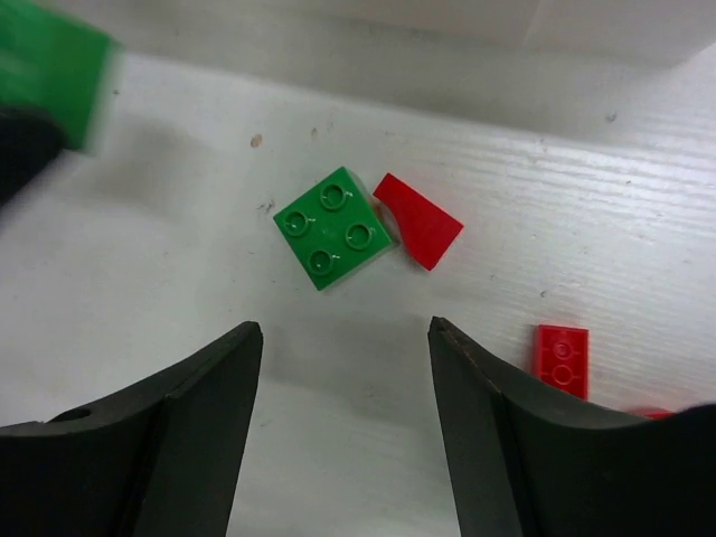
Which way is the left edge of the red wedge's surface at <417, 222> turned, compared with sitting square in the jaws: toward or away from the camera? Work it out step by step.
Normal (right, down, forward): [-0.26, 0.03, -0.97]
Line between the fingertips: [1.00, -0.01, -0.01]
Result: Away from the camera.

